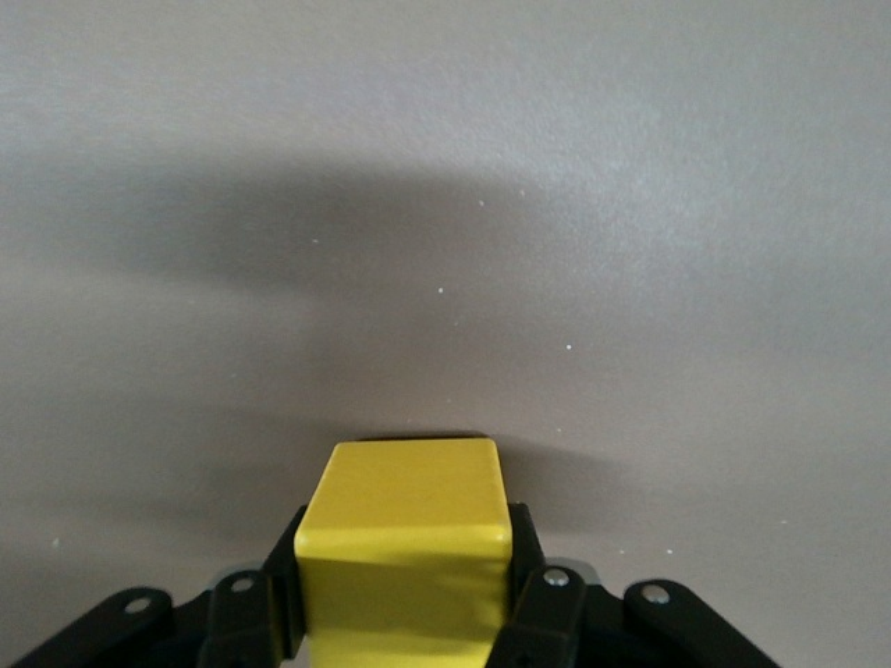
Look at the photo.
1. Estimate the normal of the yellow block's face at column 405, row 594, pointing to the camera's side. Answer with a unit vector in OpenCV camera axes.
x=0.02, y=0.22, z=-0.97
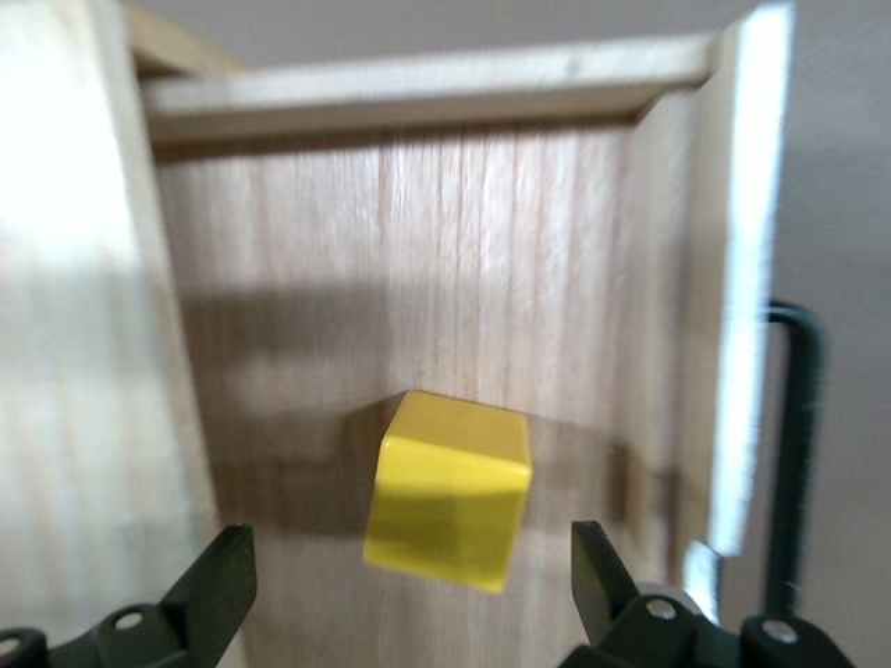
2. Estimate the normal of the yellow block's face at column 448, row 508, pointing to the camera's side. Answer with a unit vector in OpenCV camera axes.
x=-0.18, y=0.20, z=-0.96
